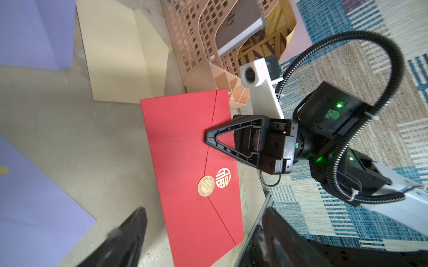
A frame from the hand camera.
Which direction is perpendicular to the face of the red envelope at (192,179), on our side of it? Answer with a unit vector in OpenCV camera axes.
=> x=0.52, y=0.13, z=-0.84
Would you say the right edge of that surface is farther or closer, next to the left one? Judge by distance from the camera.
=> farther
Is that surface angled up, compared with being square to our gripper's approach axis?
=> yes
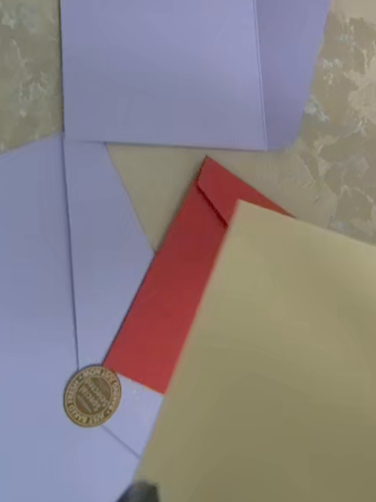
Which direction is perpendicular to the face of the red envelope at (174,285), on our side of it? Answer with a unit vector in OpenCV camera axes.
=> x=0.33, y=-0.09, z=-0.94
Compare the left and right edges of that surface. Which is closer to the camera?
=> the left edge
